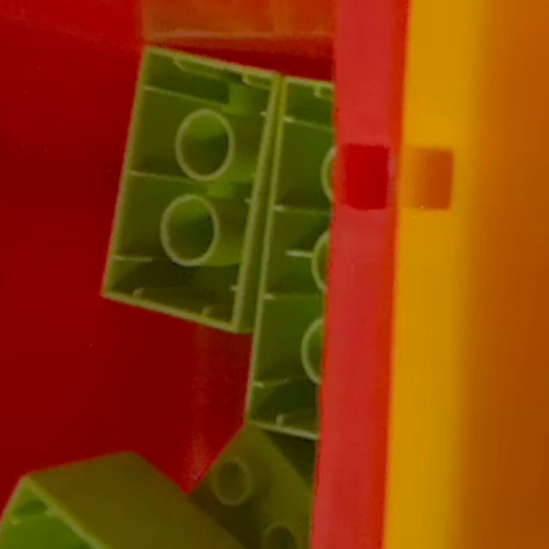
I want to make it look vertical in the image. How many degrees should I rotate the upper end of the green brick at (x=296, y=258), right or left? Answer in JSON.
{"turn": "left", "degrees": 5}
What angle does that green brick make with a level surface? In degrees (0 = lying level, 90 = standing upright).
0°
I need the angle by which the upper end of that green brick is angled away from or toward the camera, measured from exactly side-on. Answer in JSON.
{"direction": "toward", "degrees": 4}
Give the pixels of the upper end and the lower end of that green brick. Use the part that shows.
(x=311, y=80) and (x=281, y=437)
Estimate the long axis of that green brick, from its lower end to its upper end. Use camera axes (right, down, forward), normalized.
[0.07, -0.99, -0.08]
